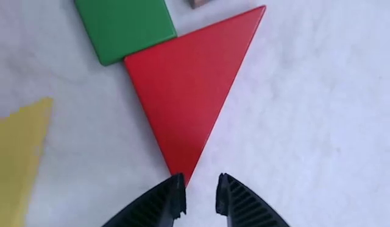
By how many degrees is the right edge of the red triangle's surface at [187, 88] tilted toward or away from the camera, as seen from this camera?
3° away
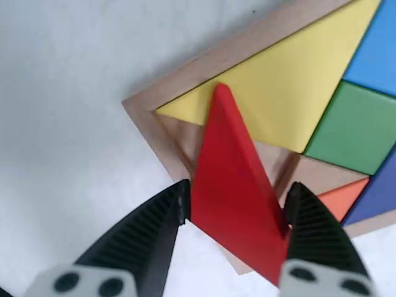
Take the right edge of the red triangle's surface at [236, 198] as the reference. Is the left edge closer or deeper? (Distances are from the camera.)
deeper
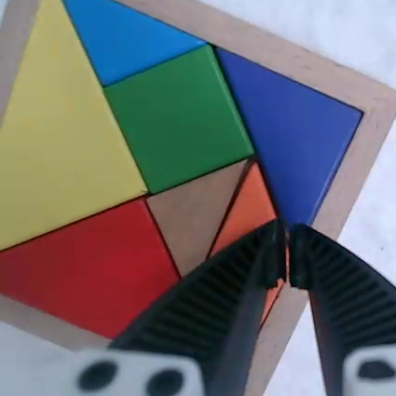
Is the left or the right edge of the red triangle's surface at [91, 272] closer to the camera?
right
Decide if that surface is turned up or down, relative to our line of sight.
down
